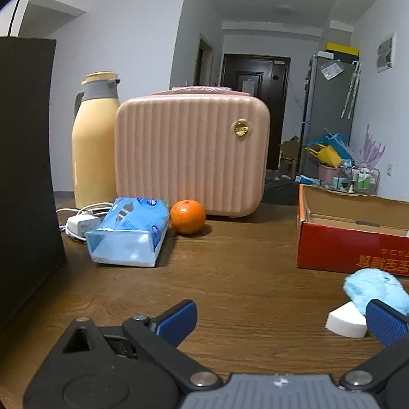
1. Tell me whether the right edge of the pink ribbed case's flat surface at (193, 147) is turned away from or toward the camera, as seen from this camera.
Toward.
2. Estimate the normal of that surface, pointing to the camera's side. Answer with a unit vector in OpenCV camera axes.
[-0.20, 0.31, -0.93]
